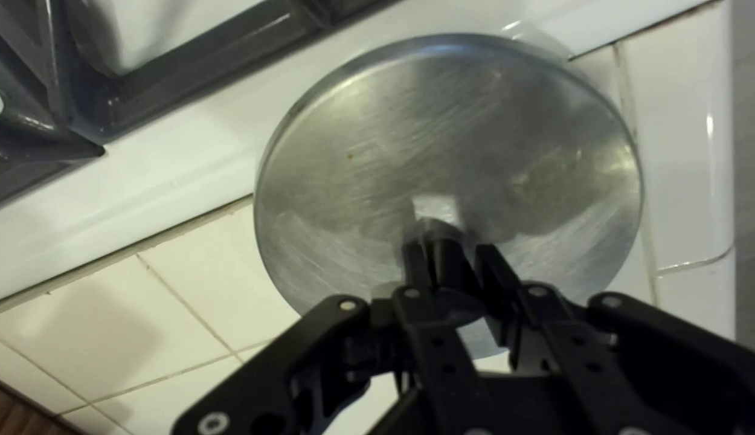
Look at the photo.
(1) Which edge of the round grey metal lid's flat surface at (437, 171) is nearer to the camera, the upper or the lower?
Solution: the upper edge
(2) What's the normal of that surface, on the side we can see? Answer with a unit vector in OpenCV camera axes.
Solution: (-0.04, 0.57, -0.82)
